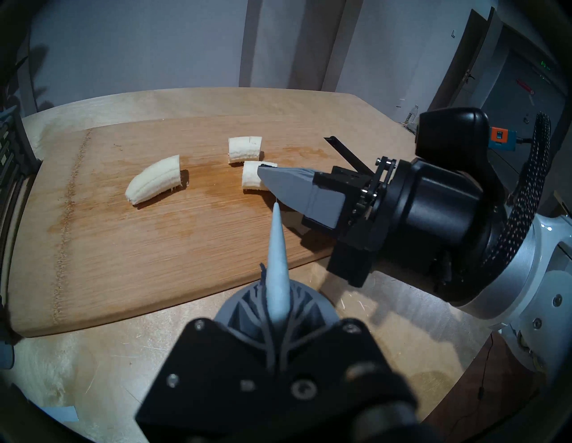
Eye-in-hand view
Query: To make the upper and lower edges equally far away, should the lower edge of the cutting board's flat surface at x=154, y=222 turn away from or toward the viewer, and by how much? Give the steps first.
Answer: Normal (right, down, forward): [0.21, -0.64, -0.74]
Result: turn it 41° away from the viewer
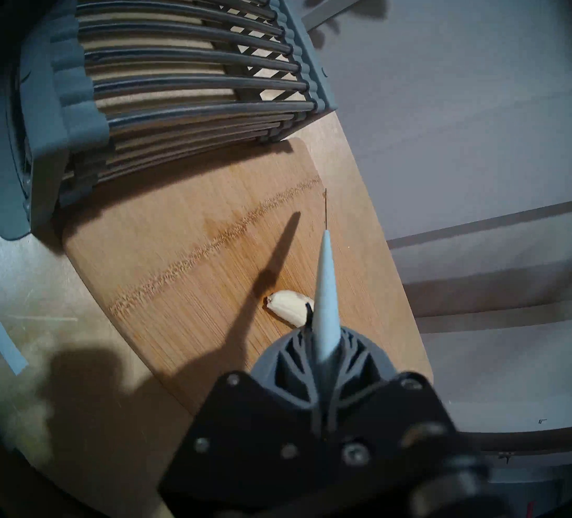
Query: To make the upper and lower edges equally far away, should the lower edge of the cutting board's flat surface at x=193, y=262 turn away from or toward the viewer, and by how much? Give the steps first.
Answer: Normal (right, down, forward): [0.72, -0.16, -0.68]
Result: turn it 10° away from the viewer
